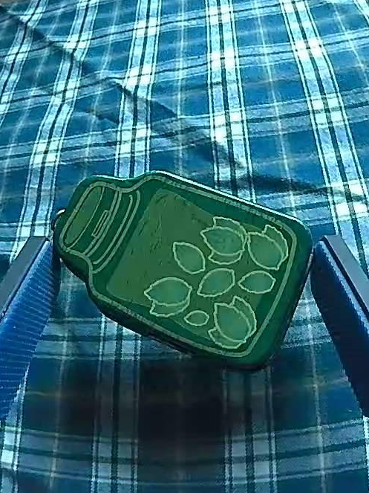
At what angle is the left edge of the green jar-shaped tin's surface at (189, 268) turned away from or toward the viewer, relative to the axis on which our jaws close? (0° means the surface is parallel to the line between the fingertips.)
7° away
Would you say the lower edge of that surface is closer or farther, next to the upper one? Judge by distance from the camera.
closer
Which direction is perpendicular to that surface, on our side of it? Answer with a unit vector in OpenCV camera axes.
[-0.13, -0.35, -0.93]
